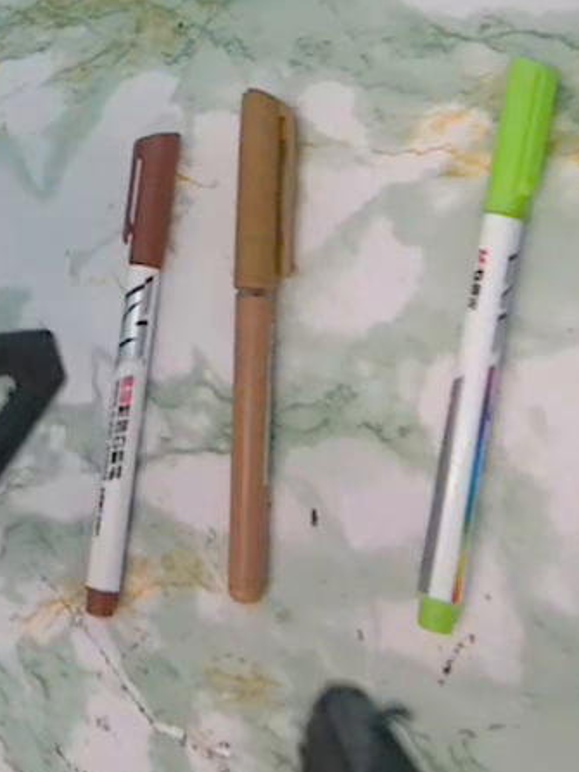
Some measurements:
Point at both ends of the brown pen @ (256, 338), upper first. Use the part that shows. (269, 91) and (243, 603)
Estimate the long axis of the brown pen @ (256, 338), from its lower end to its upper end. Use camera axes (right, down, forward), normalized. (0.07, -1.00, 0.02)
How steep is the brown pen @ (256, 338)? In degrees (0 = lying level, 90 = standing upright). 1°
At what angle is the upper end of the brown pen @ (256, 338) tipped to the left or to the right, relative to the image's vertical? 3° to the right
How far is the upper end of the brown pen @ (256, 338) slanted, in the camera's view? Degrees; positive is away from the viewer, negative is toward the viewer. 3
